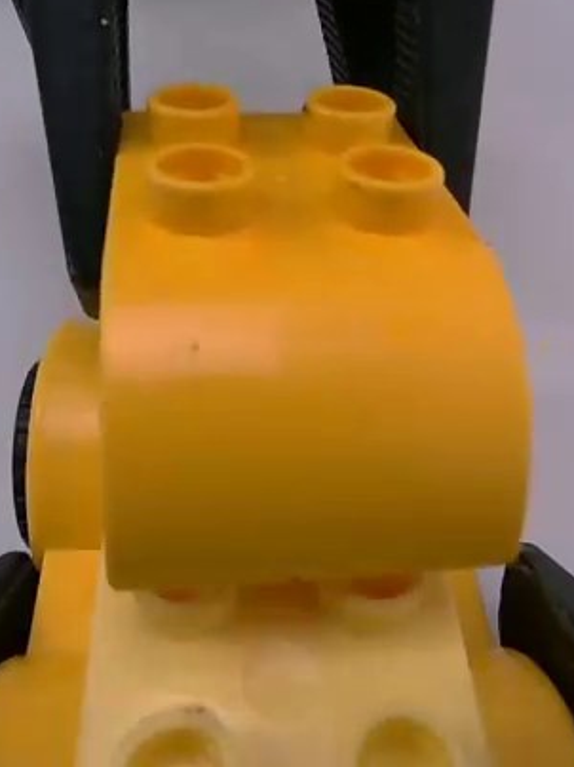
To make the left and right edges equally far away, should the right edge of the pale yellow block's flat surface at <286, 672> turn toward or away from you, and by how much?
Turn it 5 deg toward me.
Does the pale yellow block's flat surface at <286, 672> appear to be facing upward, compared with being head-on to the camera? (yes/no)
Yes.
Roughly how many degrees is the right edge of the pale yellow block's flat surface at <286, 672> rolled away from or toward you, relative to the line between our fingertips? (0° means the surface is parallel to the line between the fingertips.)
4 deg away from me.
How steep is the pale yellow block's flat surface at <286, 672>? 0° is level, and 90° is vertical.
1 deg.
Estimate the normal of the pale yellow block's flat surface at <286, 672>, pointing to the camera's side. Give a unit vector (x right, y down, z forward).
(0.07, -0.64, -0.77)
